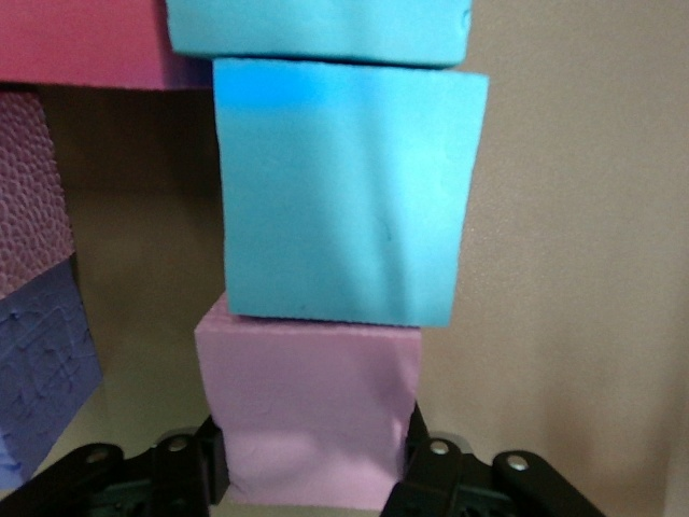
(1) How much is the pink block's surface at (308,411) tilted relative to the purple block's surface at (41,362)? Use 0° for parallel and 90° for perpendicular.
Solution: 84°.
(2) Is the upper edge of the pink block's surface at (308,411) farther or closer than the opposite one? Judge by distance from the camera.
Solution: Closer.
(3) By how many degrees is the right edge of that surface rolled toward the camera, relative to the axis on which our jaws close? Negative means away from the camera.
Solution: 2
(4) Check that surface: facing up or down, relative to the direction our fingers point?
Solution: Down.
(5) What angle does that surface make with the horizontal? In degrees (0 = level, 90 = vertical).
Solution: 0°.
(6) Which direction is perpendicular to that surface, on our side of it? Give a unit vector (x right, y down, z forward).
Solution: x=-0.03, y=0.36, z=-0.93
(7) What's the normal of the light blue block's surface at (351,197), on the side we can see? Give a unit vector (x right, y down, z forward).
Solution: x=-0.03, y=0.37, z=-0.93
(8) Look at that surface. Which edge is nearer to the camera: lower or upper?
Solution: Upper.
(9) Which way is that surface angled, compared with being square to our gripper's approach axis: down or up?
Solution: Down.
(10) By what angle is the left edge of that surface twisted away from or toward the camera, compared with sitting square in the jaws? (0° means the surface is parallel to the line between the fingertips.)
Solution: 1° away.
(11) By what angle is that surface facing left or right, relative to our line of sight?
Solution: 1° left.
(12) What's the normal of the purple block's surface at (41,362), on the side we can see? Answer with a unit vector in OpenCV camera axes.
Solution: x=1.00, y=-0.03, z=0.07
